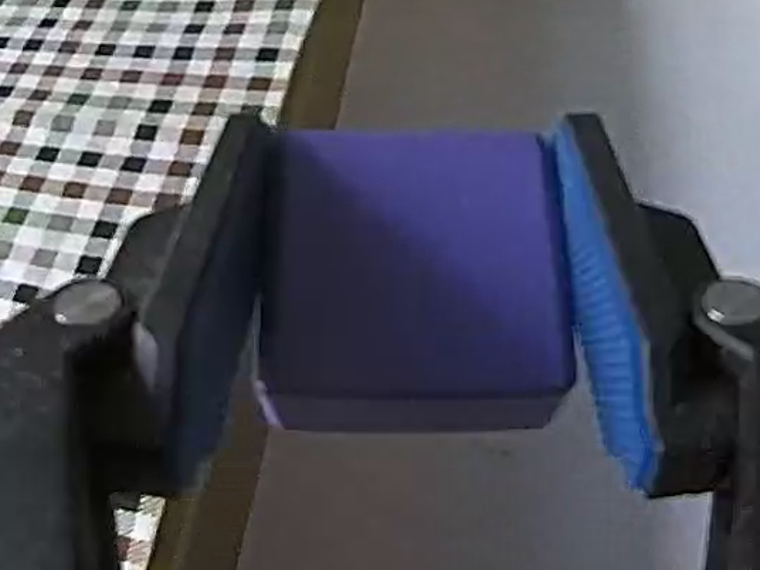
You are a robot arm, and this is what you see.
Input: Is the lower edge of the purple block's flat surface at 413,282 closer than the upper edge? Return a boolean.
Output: True
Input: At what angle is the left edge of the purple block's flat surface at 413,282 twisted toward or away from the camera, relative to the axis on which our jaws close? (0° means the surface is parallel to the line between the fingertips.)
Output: 1 degree away from the camera.
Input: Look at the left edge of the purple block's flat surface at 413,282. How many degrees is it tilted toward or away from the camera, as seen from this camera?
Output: 0 degrees.
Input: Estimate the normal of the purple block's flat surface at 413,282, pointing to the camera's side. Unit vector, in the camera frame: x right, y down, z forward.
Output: (-0.04, -0.30, -0.95)
